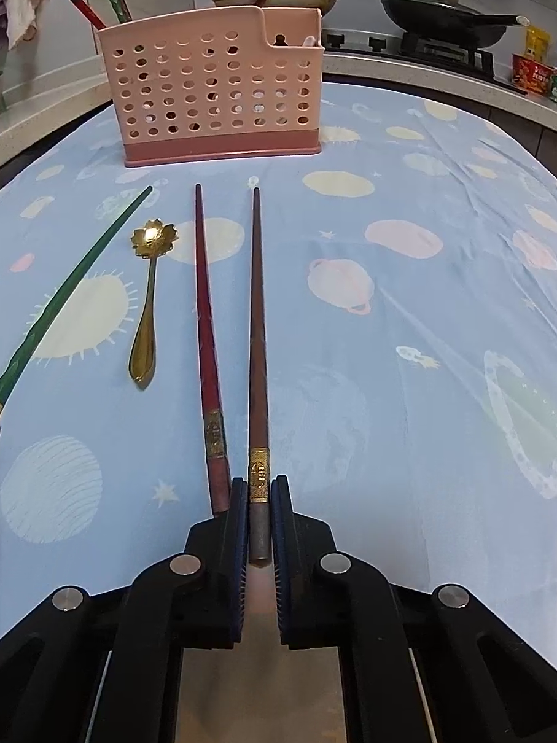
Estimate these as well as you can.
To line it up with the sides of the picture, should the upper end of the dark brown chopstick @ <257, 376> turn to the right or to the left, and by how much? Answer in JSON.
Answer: {"turn": "none", "degrees": 0}
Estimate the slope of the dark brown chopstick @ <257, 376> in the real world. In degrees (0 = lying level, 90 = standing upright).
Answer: 1°
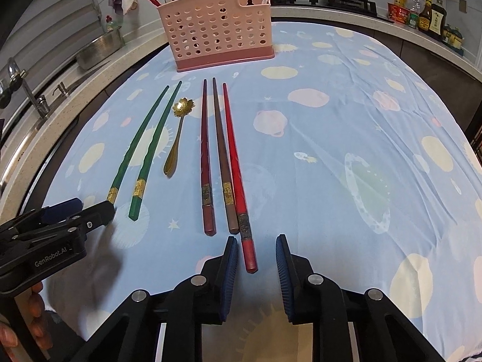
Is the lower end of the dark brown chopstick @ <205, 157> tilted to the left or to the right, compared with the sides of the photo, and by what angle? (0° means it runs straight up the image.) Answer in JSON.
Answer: {"direction": "right", "degrees": 2}
